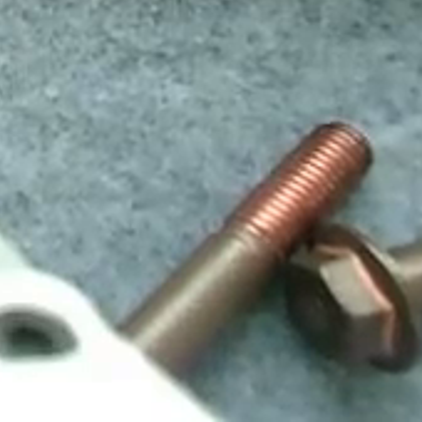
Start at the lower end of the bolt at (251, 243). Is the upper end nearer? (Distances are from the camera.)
no
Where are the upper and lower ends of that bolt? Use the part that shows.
(354, 128) and (150, 357)
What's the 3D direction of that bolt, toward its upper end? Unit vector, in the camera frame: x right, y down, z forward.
[0.60, -0.67, 0.45]
